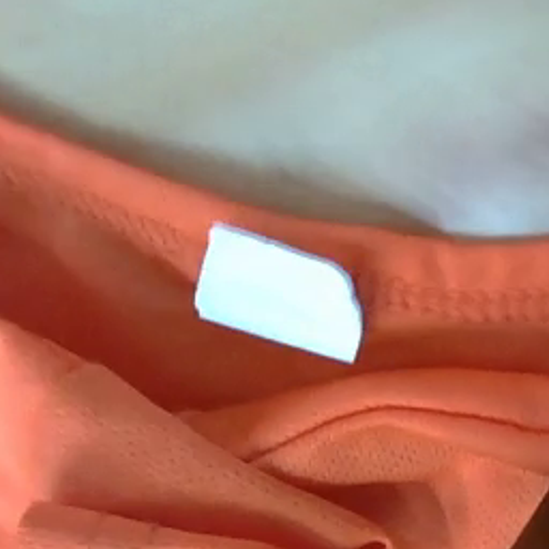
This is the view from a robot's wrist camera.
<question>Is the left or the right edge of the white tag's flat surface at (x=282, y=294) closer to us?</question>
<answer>The right edge</answer>
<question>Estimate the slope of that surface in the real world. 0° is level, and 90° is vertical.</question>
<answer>6°</answer>
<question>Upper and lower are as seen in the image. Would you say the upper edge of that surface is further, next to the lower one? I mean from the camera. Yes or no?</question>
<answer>No</answer>
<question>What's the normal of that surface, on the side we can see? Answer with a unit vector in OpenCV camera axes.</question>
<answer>(-0.46, 0.27, -0.85)</answer>
